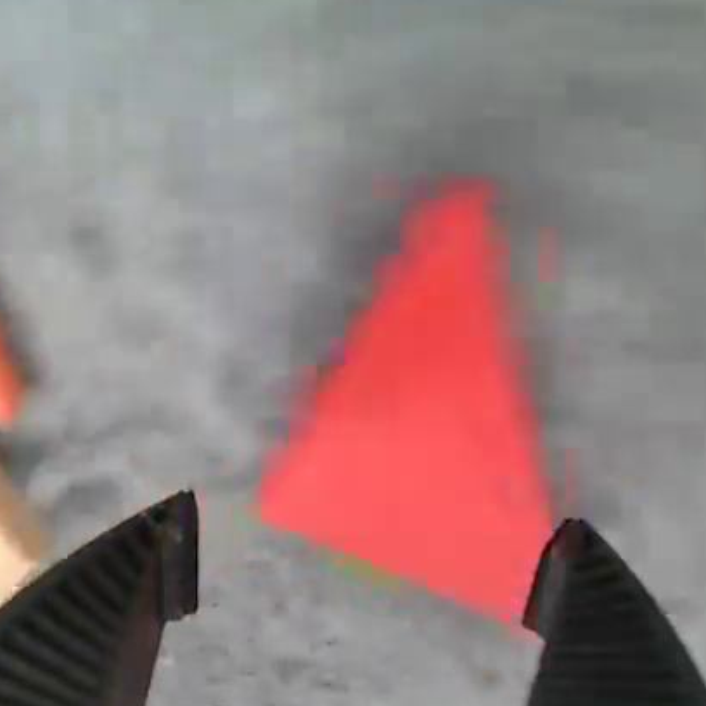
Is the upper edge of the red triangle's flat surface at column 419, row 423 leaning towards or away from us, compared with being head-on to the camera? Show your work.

Normal (right, down, forward): [0.00, 0.46, -0.89]
Result: towards

